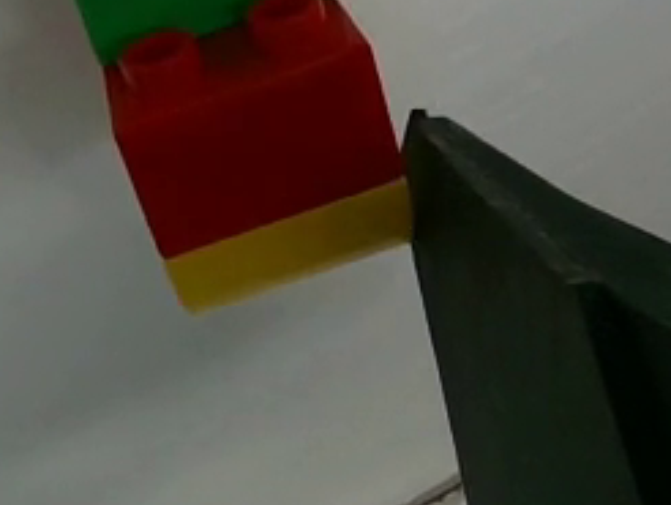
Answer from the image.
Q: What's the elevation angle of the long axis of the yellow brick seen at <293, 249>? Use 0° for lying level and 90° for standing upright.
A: 2°
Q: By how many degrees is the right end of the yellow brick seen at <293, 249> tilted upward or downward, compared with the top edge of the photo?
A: 18° up
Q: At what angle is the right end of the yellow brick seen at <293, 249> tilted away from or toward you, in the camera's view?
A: 0°
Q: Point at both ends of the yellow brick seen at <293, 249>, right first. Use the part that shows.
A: <415, 208> and <172, 289>
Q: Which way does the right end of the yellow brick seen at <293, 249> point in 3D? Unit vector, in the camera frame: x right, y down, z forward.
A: [0.95, -0.32, 0.04]
